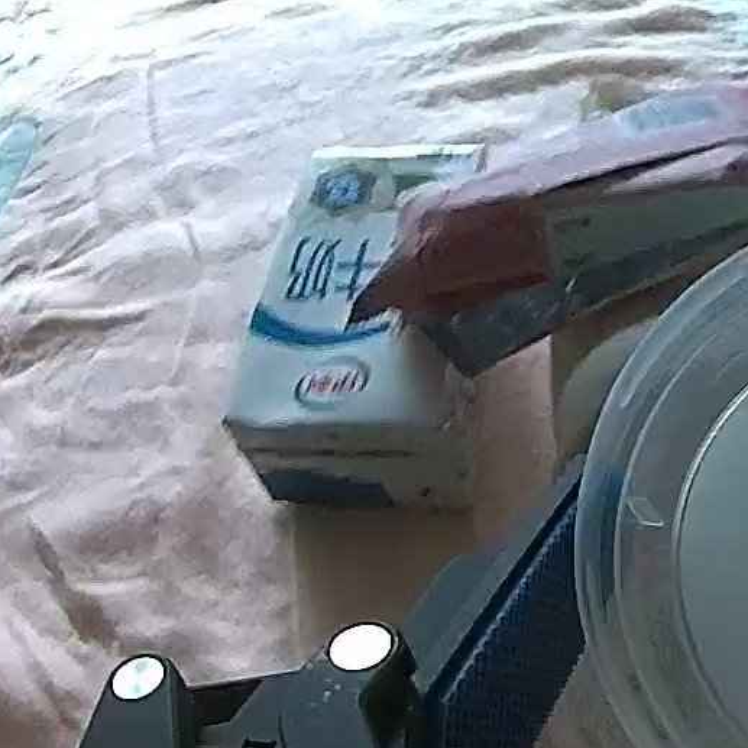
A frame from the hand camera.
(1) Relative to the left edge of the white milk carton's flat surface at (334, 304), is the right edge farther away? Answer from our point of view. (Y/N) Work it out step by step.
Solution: Normal (right, down, forward): x=-0.28, y=-0.60, z=-0.75
Result: N
